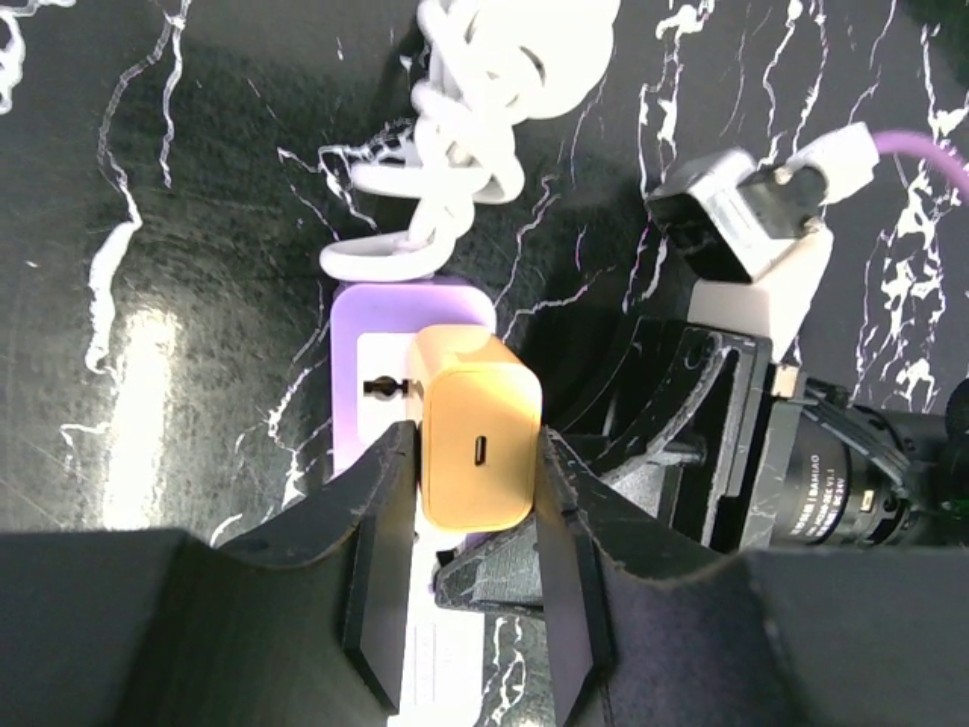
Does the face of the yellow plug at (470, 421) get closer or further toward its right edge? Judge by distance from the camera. Further
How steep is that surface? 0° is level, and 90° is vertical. 9 deg
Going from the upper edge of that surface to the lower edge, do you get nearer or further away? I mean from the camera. Further away
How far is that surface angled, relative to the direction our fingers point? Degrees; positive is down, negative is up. -35
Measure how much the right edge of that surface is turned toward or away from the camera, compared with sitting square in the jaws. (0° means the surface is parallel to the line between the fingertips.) Away by 12 deg
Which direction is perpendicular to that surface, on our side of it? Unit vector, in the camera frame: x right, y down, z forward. x=0.20, y=0.24, z=-0.95
